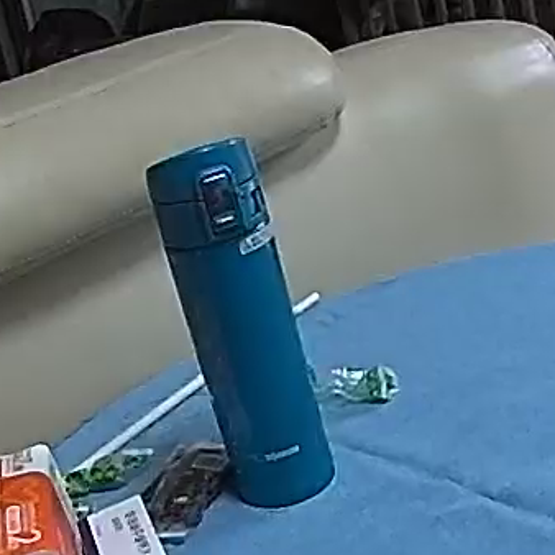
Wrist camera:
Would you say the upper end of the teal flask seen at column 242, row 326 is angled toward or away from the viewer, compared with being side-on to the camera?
Toward
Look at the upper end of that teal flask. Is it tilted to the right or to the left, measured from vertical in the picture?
Left
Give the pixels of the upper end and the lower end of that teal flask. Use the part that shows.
column 195, row 147 and column 291, row 506
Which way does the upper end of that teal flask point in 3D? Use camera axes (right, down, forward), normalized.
[-0.22, -0.90, -0.37]
